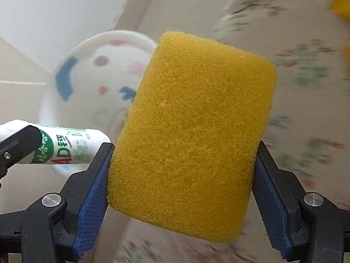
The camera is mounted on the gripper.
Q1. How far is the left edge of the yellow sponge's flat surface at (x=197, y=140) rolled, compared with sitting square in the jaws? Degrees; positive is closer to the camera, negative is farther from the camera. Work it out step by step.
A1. Normal (right, down, forward): [-0.05, -0.09, -0.99]
Line between the fingertips: [1.00, 0.01, -0.03]
Result: -2

